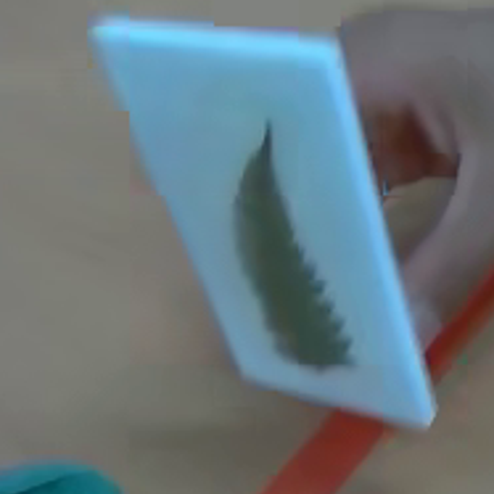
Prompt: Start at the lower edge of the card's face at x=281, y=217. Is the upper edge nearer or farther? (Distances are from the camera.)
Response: nearer

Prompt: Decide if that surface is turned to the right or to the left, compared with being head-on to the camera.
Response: left

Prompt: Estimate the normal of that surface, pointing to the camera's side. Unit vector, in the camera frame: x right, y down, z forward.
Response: x=-0.56, y=0.56, z=-0.61

